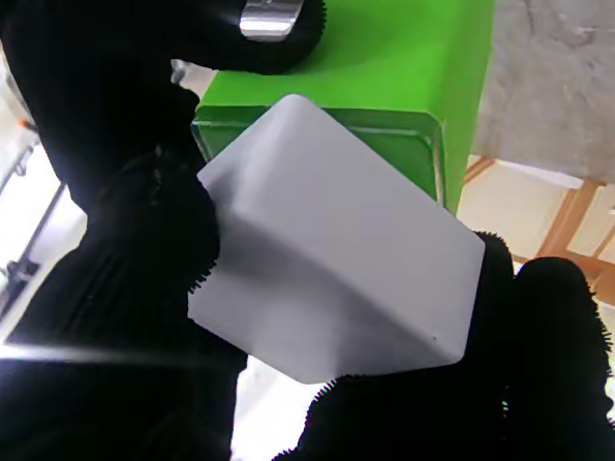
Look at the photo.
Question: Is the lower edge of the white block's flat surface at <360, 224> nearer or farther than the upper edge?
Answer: nearer

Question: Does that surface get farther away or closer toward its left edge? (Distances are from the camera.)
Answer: closer

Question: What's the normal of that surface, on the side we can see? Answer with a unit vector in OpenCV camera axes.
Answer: (0.49, -0.28, -0.83)

